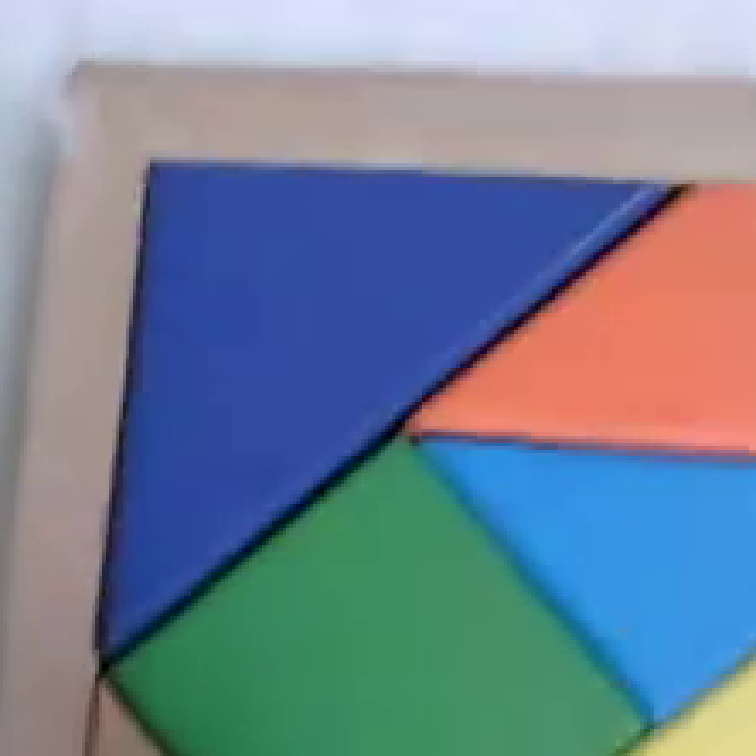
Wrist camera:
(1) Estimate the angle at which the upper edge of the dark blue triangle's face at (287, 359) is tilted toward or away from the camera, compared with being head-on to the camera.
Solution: 17° away
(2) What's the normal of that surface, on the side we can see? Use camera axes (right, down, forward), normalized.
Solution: x=0.04, y=-0.28, z=-0.96
